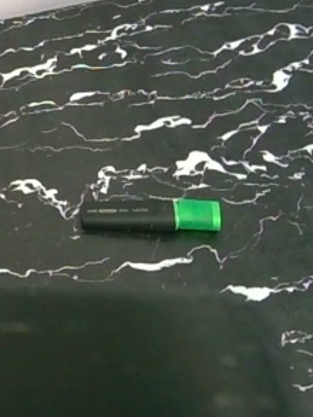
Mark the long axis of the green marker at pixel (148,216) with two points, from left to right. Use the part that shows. (80,218) and (220,214)
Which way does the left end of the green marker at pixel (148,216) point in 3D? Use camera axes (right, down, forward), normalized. x=-1.00, y=0.06, z=0.02
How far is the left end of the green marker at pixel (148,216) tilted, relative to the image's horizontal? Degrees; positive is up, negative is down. -2
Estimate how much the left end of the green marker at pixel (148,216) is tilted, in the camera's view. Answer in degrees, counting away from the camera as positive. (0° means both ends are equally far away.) 2
